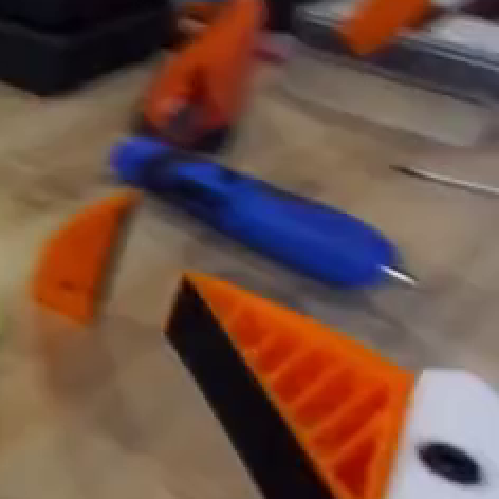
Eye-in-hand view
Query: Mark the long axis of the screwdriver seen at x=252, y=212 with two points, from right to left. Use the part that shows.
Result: x=413, y=286 and x=113, y=149
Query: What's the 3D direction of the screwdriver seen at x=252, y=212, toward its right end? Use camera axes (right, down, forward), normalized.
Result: (0.81, 0.46, -0.35)
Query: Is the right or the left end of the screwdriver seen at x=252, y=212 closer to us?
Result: Right.
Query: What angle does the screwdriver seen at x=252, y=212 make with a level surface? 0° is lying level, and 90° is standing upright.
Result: 1 deg.
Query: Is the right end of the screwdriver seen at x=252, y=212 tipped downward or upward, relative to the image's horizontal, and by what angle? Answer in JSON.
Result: {"direction": "down", "degrees": 25}
